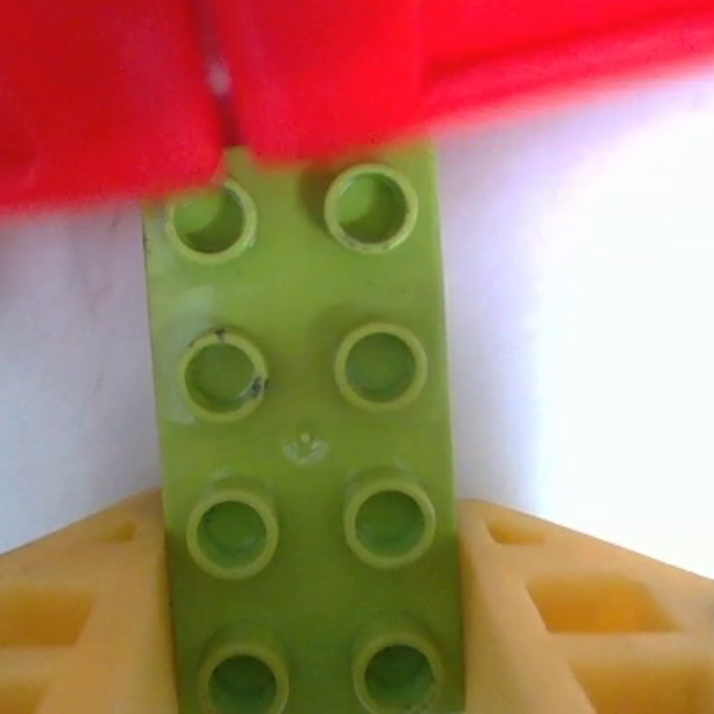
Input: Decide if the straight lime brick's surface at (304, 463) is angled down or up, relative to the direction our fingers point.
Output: up
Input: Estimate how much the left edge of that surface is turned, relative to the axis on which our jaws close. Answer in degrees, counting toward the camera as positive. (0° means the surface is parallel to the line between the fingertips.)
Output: 1
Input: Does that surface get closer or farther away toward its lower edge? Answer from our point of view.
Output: farther away
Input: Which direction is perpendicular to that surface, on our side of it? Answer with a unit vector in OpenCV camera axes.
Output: (0.07, 0.16, -0.98)
